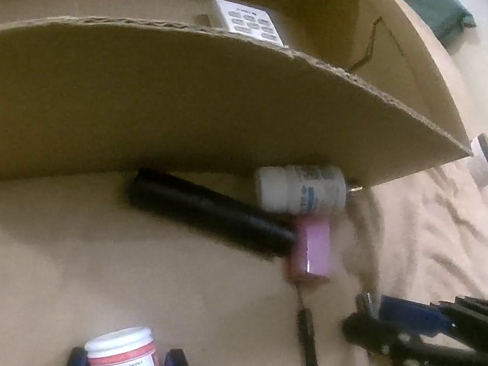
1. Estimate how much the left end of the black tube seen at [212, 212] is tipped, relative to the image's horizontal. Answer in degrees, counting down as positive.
-23
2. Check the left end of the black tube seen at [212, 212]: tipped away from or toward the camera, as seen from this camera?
Toward
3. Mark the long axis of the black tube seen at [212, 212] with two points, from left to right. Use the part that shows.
[131, 180] and [291, 248]
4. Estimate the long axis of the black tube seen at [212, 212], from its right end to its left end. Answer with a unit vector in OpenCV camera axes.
(-0.84, -0.39, -0.37)
